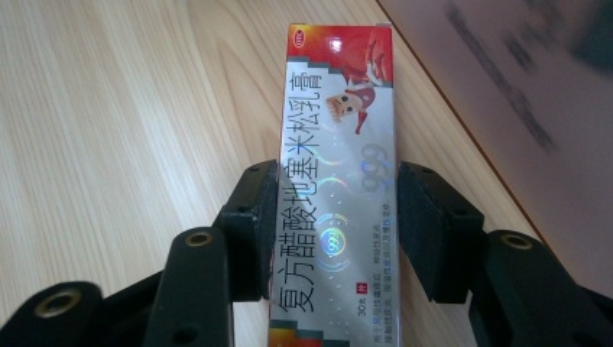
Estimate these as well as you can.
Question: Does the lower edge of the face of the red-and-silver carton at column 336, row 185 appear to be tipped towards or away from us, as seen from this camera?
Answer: towards

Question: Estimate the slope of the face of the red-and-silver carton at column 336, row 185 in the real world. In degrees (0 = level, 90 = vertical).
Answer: 1°

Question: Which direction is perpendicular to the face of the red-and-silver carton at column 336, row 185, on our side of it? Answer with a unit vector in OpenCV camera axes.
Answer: [-0.01, -0.24, -0.97]

